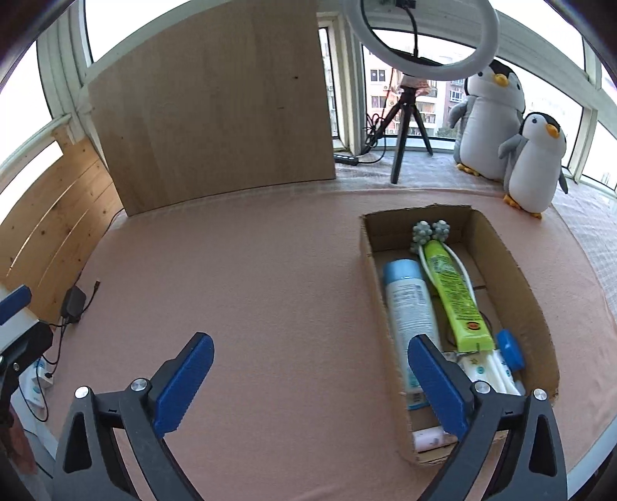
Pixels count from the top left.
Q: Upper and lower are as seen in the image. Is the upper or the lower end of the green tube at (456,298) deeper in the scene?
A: The upper end.
